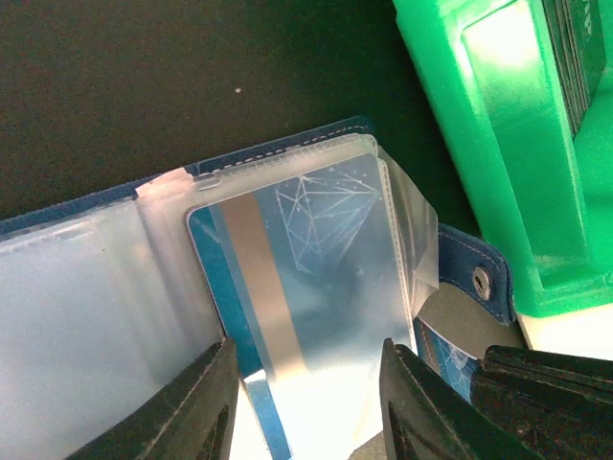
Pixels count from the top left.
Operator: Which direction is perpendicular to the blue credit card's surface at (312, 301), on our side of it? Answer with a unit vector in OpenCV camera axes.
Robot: x=0.50, y=0.11, z=-0.86
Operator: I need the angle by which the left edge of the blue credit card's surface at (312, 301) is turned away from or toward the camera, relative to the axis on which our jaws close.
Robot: 31° toward
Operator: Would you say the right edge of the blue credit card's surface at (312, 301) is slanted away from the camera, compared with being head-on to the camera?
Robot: yes
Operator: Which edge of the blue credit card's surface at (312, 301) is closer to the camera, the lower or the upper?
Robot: upper
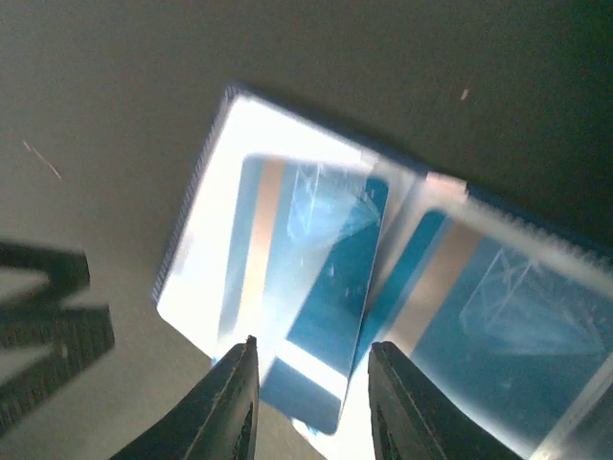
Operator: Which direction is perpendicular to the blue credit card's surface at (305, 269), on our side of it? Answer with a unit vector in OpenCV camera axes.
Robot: x=-0.45, y=-0.03, z=-0.89
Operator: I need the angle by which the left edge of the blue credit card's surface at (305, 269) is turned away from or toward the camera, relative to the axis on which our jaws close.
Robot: 26° away
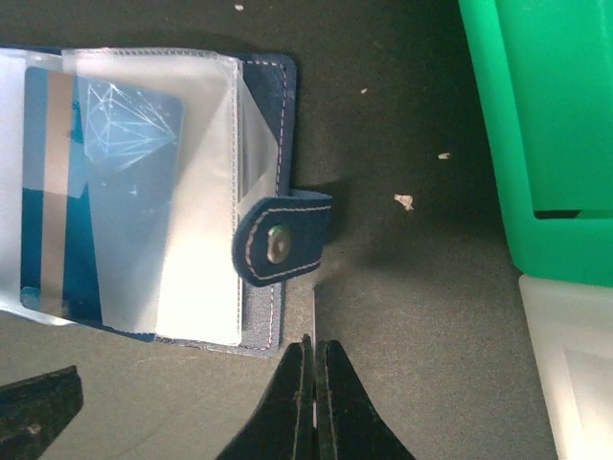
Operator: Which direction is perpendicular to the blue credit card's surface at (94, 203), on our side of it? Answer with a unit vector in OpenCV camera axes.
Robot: x=-0.14, y=0.21, z=-0.97
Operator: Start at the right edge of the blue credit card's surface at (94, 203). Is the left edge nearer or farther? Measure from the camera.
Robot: farther
